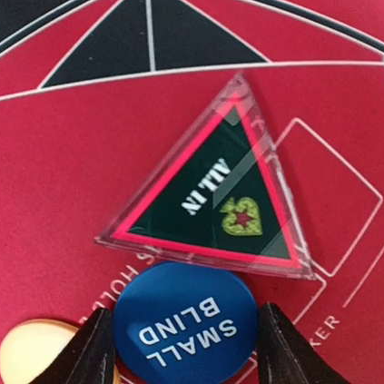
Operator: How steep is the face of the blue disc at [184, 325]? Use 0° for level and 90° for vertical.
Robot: 2 degrees
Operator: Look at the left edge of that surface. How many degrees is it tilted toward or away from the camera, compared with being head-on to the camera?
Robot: 0 degrees
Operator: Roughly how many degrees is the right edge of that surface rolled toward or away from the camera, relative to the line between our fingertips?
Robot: 1 degree toward the camera
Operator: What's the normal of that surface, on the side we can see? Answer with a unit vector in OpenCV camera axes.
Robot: [0.02, -0.04, -1.00]
